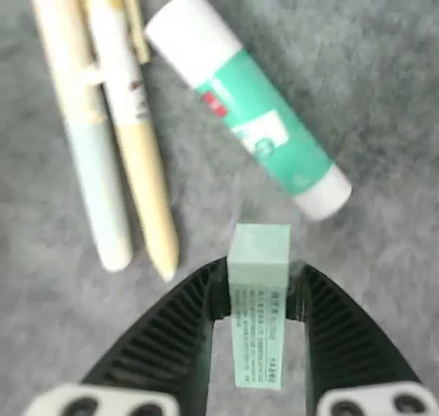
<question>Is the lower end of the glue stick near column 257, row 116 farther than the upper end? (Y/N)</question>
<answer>Y</answer>
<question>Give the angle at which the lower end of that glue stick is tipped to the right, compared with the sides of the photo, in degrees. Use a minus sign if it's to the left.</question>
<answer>40</answer>
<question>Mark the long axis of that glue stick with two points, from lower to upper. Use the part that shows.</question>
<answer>column 337, row 211 and column 164, row 5</answer>
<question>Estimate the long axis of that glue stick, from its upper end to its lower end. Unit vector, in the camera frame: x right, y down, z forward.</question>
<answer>(0.68, 0.70, 0.23)</answer>
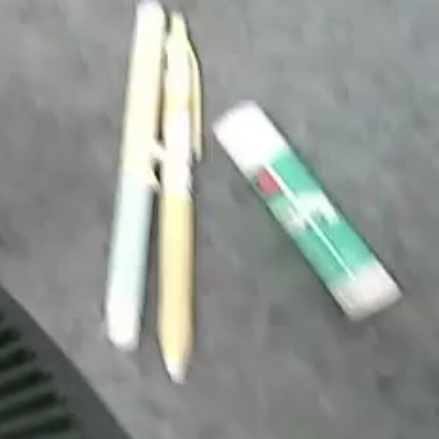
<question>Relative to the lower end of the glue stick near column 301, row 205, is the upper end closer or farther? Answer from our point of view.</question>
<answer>Farther.</answer>
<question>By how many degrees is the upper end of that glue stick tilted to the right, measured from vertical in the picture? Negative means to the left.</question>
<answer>-38</answer>
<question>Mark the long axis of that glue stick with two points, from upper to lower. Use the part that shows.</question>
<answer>column 227, row 110 and column 381, row 309</answer>
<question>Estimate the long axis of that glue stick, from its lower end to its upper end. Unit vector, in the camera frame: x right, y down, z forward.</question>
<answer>(-0.53, -0.83, 0.19)</answer>
